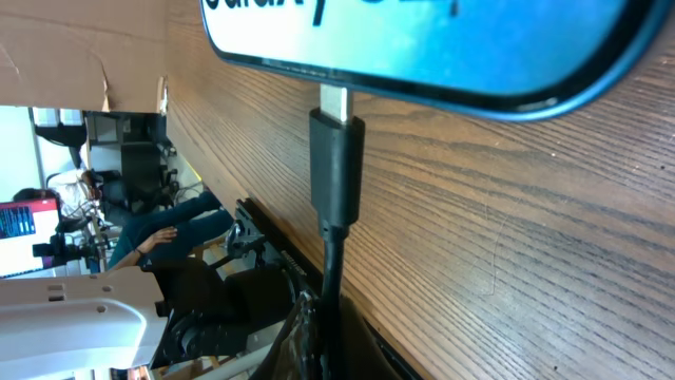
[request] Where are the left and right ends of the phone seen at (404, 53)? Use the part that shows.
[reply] (203, 32) and (644, 78)
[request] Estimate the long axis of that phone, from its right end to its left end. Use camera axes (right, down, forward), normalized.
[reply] [-0.69, -0.34, 0.64]
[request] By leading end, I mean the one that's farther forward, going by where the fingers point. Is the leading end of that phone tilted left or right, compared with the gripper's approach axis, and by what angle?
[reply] 44° left
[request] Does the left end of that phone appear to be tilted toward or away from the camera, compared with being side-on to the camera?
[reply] away from the camera
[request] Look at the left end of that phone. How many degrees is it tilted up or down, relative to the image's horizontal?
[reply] 6° up
